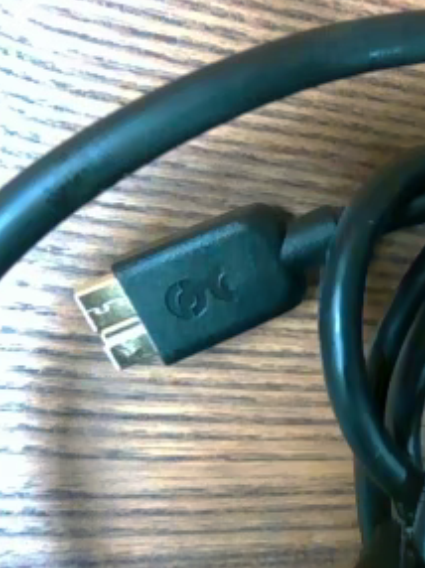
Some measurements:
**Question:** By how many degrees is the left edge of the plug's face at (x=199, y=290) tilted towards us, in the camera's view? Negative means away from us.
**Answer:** -2

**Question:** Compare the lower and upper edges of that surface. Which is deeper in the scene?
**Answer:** The lower edge

